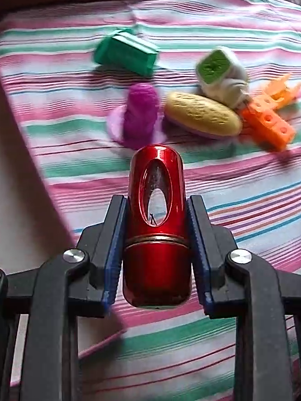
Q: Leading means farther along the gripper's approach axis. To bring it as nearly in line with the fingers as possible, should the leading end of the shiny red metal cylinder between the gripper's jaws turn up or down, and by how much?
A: turn it 32° down
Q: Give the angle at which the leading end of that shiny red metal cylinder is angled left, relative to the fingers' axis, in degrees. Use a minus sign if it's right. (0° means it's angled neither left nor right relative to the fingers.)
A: 2
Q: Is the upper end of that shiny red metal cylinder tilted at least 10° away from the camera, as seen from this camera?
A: yes
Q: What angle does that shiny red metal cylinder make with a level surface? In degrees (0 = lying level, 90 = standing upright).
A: 0°
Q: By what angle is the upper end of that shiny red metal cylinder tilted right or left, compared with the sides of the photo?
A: 2° left
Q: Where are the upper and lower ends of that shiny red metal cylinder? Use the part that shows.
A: (154, 145) and (159, 307)
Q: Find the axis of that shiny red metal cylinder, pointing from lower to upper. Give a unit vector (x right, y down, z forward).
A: x=-0.01, y=-0.88, z=0.47
